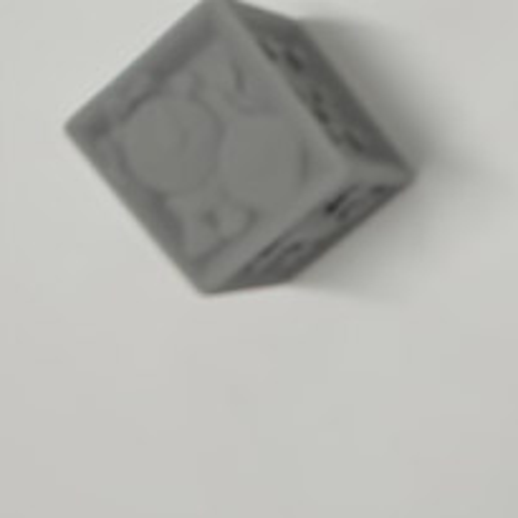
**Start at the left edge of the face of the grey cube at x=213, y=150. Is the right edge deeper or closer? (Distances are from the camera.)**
closer

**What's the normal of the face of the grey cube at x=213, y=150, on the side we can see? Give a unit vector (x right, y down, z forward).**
[-0.40, 0.04, -0.91]

